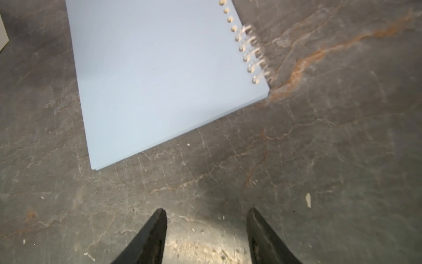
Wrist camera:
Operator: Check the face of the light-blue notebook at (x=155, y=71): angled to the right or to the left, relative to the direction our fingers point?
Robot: Left
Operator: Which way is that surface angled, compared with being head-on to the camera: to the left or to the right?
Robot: Left
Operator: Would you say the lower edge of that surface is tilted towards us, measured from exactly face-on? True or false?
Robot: True
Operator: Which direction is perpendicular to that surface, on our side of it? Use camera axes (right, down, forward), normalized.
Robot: [-0.24, -0.12, -0.96]
